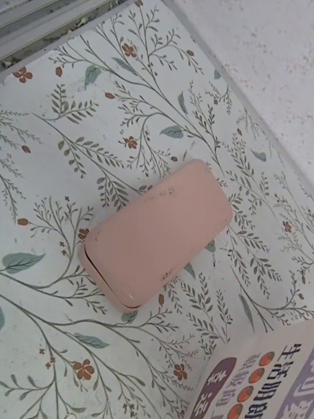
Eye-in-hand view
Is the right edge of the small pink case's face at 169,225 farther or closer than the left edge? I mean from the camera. Farther.
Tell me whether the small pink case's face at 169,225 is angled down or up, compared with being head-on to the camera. Up.
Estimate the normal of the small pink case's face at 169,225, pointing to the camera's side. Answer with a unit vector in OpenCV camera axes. [0.53, -0.40, -0.75]
